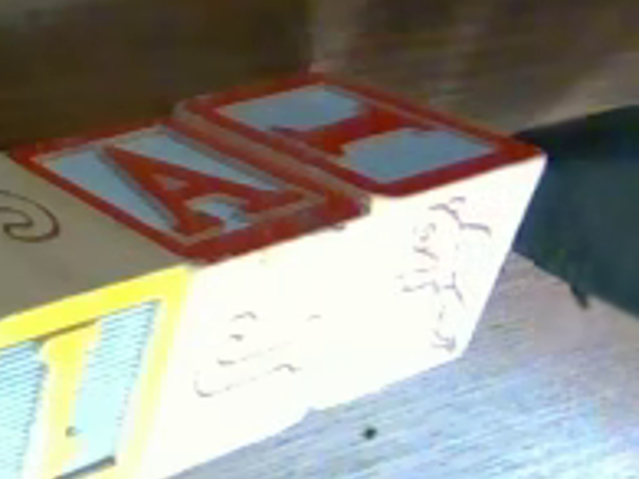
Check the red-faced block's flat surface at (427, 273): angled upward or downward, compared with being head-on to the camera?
Down.

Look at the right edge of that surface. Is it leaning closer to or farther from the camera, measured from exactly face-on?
Farther.

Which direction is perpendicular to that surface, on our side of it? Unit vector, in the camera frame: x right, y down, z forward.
x=0.79, y=0.41, z=-0.44

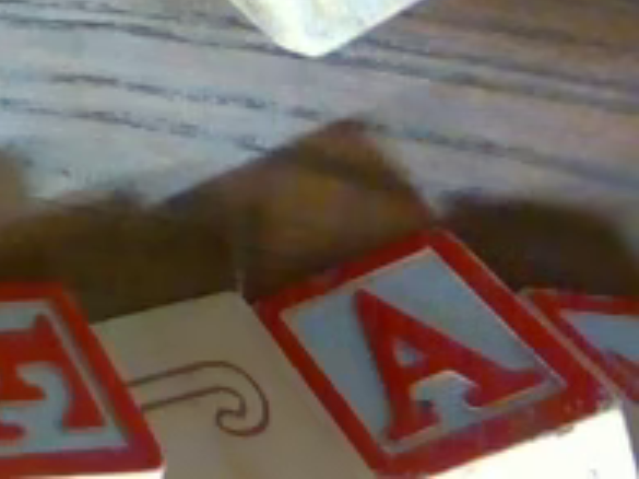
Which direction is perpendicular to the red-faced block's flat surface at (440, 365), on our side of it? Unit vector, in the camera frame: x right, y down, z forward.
x=0.04, y=-0.52, z=-0.85

